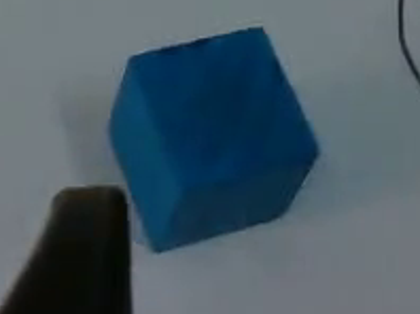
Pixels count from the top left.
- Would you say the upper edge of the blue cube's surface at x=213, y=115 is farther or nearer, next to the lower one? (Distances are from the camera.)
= Farther.
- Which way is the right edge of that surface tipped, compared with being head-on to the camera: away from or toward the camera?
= Away from the camera.
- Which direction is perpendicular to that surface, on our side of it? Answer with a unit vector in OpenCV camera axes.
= (0.18, -0.46, -0.87)
